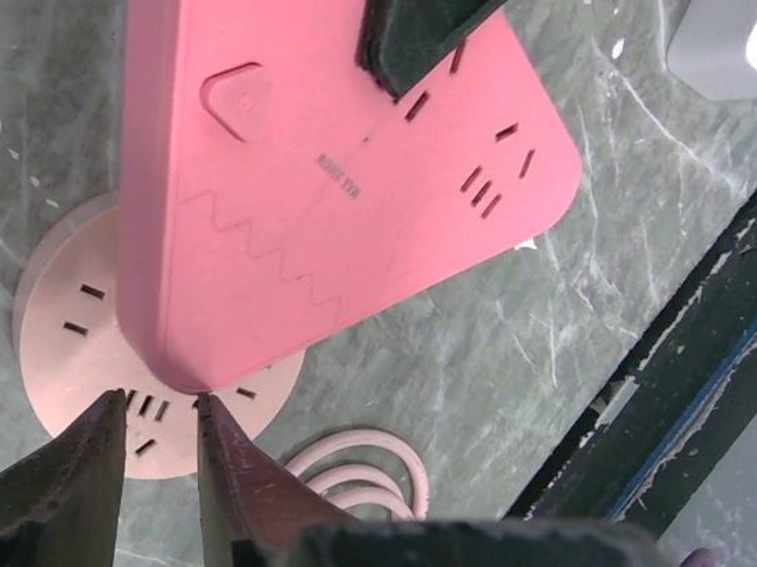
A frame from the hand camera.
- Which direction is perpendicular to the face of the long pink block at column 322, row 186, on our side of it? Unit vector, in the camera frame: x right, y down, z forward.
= [0.64, 0.34, -0.69]
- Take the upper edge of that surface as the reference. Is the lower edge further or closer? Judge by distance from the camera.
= further
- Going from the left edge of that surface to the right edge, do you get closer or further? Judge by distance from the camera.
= further
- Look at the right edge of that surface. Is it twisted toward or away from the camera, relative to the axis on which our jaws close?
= away
